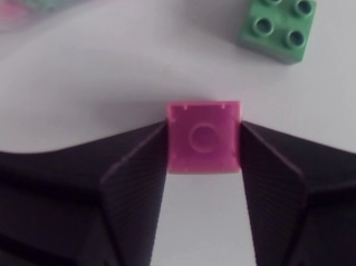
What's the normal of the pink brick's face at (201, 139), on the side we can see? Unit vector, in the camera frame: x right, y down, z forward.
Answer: (-0.13, 0.15, -0.98)
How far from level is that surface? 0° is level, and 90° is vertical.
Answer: 1°
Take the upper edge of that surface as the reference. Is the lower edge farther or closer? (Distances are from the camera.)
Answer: Farther
